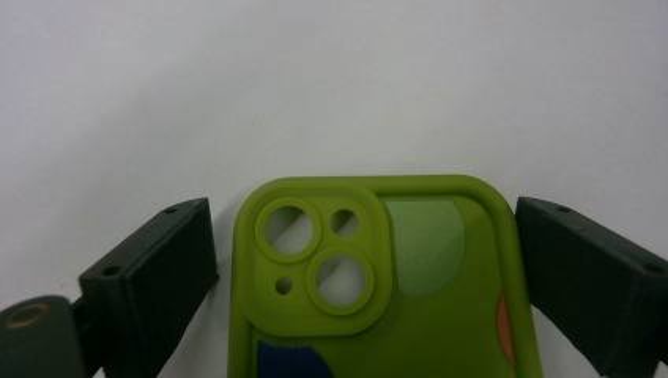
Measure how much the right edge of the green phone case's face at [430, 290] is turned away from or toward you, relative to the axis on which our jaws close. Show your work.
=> Normal (right, down, forward): [0.03, -0.24, -0.97]
Line between the fingertips: [1.00, 0.00, 0.00]
Result: Away from me by 1 deg.
